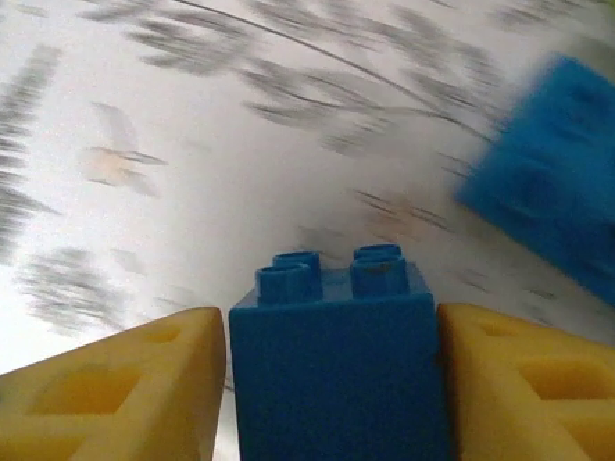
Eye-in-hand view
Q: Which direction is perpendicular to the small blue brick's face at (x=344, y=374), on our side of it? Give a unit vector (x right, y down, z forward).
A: [-0.08, 0.12, -0.99]
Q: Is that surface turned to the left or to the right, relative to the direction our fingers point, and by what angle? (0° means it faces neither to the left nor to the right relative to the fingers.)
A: left by 3°
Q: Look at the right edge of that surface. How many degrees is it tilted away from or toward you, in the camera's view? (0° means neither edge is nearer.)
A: toward by 1°
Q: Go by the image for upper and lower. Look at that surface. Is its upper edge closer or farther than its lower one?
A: closer
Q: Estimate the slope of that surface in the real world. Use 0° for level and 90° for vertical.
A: 3°
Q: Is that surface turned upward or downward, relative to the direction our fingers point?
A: up
